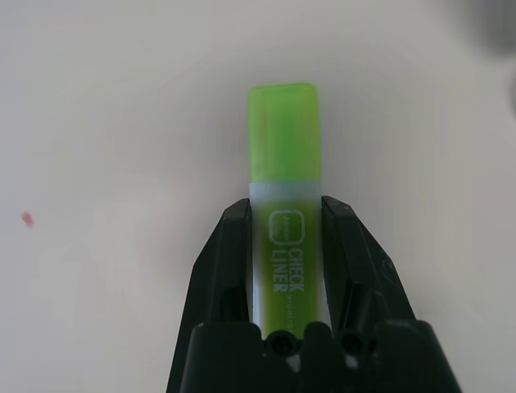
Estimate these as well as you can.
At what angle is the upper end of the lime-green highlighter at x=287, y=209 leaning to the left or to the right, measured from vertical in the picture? Left by 3 degrees
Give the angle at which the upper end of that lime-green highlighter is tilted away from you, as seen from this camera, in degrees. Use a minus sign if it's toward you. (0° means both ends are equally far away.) 2
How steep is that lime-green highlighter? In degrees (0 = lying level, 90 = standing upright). 1 degree
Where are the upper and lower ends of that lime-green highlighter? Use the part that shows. x=281, y=84 and x=293, y=337
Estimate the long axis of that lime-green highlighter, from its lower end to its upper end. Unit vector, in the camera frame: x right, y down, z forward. x=-0.04, y=-1.00, z=0.07
